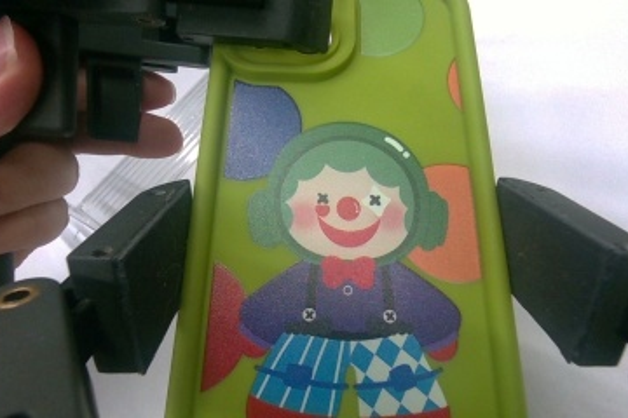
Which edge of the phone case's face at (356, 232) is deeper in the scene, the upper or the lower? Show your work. Normal (right, down, forward): (-0.04, -0.33, -0.94)
Result: Upper
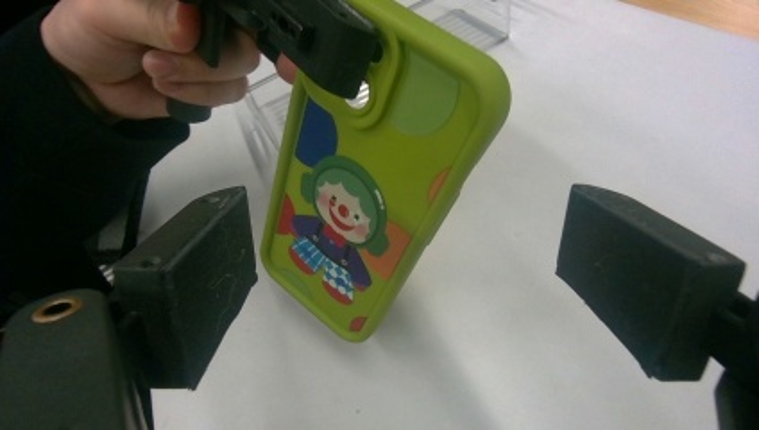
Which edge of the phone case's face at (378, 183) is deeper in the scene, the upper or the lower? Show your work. Normal (right, down, forward): (-0.57, 0.39, -0.72)
Result: Lower
